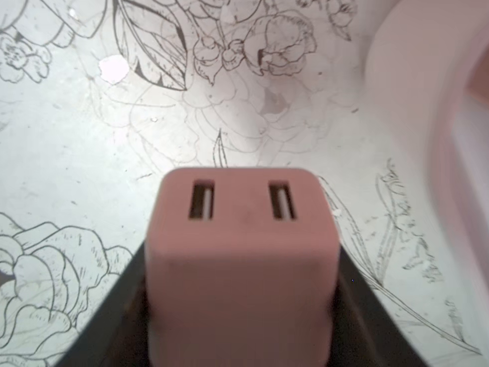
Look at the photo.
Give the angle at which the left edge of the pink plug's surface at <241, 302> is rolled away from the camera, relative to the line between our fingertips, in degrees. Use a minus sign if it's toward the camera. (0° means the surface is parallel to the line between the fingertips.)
-3
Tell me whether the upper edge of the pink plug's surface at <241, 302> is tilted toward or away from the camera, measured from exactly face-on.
Toward.
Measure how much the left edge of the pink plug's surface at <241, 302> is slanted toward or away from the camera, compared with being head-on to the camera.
5° toward.
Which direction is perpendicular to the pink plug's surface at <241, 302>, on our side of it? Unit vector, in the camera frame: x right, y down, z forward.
[0.06, 0.53, -0.85]
